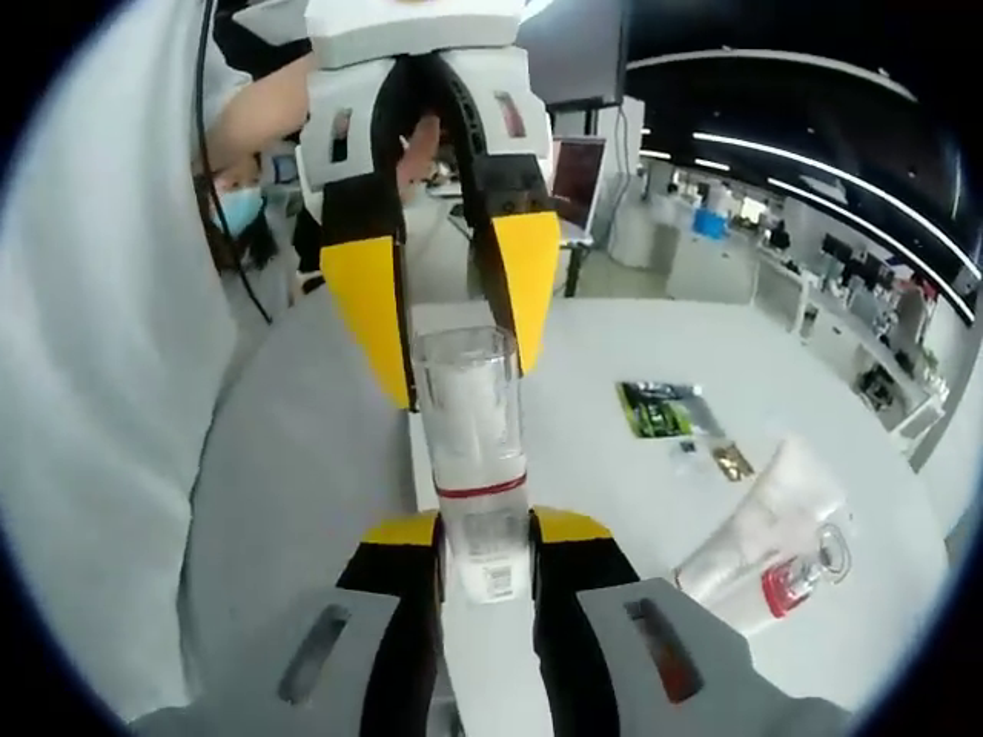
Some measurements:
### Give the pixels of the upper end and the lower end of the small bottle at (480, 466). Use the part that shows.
(463, 329) and (498, 600)

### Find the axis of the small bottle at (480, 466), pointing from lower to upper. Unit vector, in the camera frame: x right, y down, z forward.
[-0.09, -0.94, -0.33]

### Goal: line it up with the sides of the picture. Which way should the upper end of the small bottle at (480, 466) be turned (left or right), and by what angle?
Turn it 7 deg right

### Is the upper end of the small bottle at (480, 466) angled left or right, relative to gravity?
Left

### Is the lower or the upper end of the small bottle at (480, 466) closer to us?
Upper

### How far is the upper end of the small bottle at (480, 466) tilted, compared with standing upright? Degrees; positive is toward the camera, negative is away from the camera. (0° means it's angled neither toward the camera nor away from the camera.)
-16

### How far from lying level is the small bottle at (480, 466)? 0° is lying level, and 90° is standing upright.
72 deg

